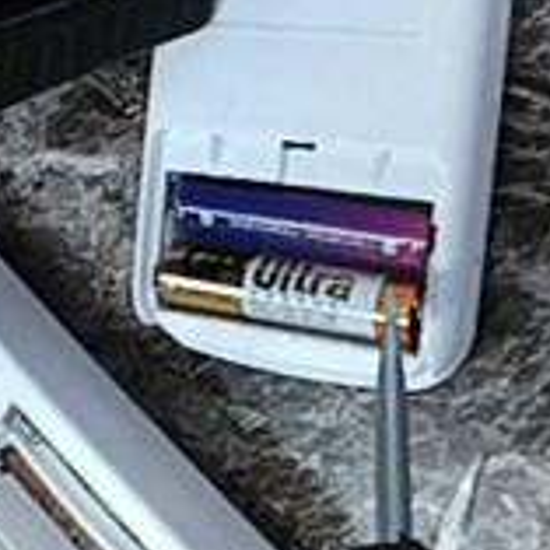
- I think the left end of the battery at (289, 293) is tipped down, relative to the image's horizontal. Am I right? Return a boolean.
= False
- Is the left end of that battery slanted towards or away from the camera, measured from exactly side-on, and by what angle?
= Away from the camera by 26 degrees.
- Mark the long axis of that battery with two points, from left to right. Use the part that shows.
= (158, 274) and (420, 312)
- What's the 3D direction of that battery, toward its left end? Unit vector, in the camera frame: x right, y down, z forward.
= [-0.89, -0.12, 0.44]
